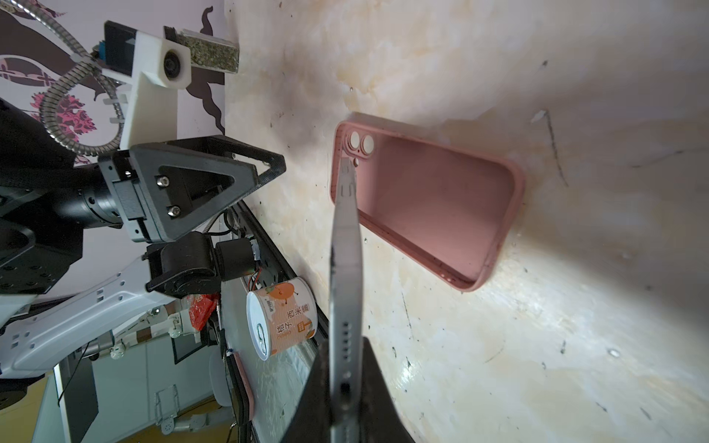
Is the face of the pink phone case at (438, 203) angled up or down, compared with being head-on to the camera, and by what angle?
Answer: down by 6°
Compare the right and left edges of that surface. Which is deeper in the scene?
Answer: the left edge
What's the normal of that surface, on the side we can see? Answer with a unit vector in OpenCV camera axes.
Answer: [-0.77, 0.14, -0.63]
